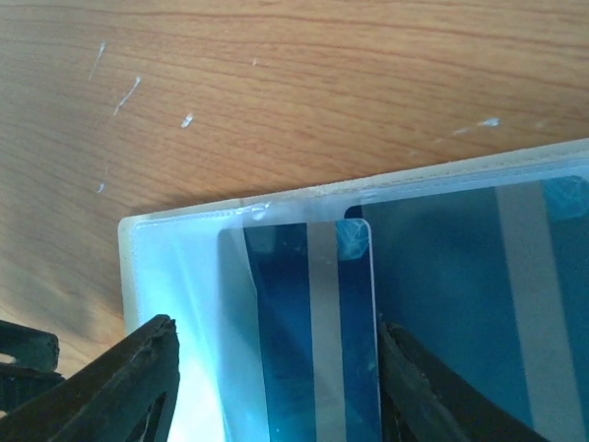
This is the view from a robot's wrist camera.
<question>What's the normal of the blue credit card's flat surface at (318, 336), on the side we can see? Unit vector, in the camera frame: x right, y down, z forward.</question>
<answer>[-0.41, -0.02, -0.91]</answer>
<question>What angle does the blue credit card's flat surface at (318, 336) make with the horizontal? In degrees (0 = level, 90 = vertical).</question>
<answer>2°</answer>
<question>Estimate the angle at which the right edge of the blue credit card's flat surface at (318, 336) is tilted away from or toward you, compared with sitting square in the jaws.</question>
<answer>toward me by 26°</answer>
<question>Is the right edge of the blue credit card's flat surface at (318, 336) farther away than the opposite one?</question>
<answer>no</answer>
